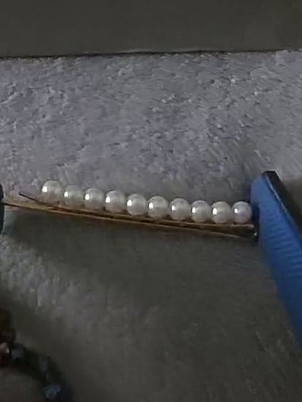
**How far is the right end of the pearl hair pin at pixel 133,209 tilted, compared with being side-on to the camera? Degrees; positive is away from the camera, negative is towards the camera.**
-11

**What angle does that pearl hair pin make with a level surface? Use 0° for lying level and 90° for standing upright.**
0 degrees

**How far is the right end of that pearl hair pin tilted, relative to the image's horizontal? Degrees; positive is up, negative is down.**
-8

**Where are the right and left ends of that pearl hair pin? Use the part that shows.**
258,223 and 9,187

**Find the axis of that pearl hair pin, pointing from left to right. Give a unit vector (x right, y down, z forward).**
[0.98, 0.14, -0.14]

